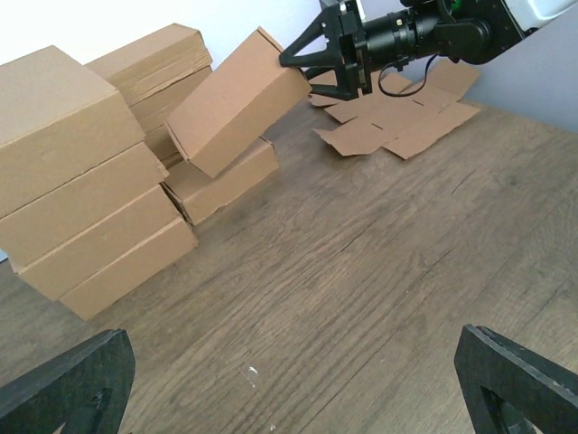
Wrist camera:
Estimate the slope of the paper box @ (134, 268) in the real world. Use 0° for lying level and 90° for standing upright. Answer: 1°
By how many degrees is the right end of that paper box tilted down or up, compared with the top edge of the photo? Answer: 34° up
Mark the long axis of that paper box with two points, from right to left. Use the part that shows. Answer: (191, 229) and (69, 313)
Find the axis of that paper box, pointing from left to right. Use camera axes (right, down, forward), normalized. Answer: (0.76, -0.56, 0.31)
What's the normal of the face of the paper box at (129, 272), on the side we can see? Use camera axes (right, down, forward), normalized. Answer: (0.62, 0.52, -0.59)
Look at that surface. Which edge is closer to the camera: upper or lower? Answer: Upper
